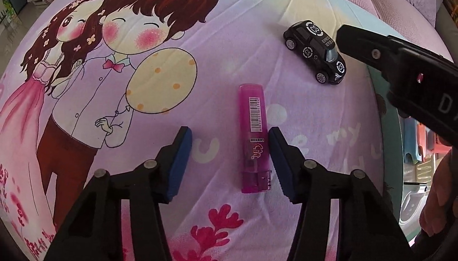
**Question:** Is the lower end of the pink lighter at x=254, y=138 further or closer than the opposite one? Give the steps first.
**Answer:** Ends: lower x=256, y=192; upper x=251, y=83
Axis, upper to lower (right, down, forward): [0.01, 0.97, -0.23]
Result: closer

